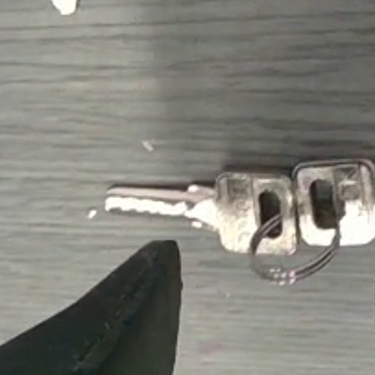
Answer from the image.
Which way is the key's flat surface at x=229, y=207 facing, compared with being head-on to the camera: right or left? Left.
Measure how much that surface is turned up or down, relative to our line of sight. Down by 19 degrees.
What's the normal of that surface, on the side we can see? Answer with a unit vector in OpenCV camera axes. [-0.40, 0.28, -0.87]
